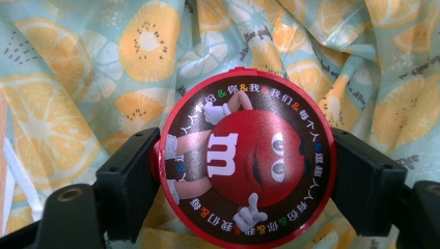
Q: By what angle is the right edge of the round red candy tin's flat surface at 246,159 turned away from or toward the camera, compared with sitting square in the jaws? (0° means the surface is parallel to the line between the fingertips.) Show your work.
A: Normal (right, down, forward): x=0.03, y=-0.02, z=-1.00
Line between the fingertips: x=1.00, y=0.01, z=0.01
Result: Away by 1°.
